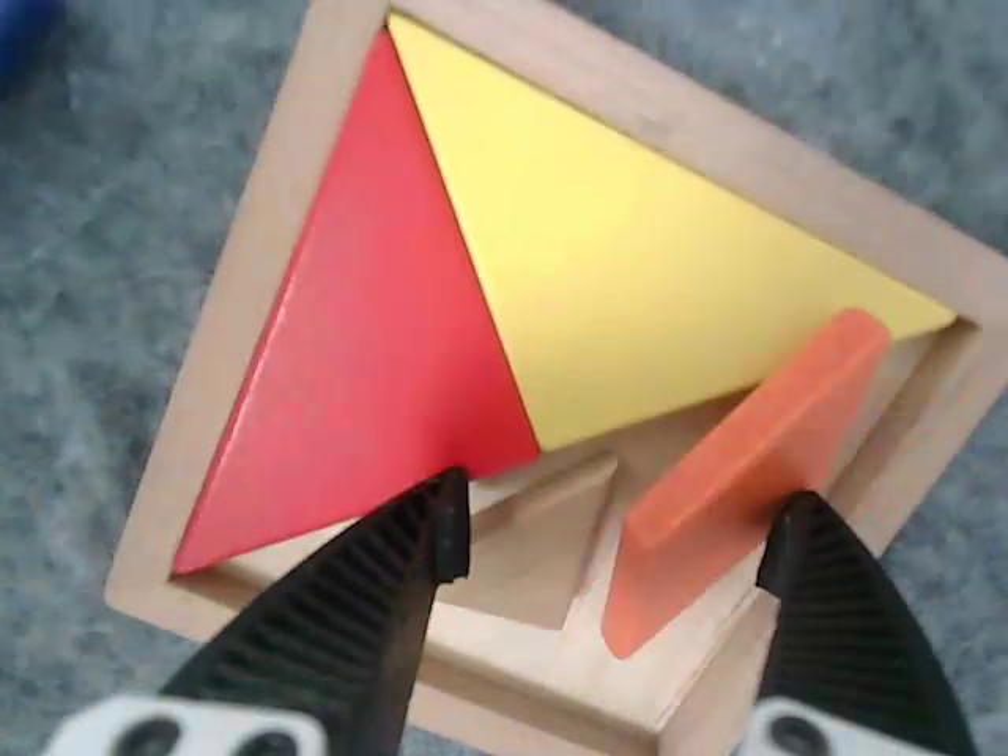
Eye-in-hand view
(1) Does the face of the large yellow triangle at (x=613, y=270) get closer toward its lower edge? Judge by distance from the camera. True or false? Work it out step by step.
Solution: Normal (right, down, forward): x=-0.02, y=0.29, z=-0.96
Result: false
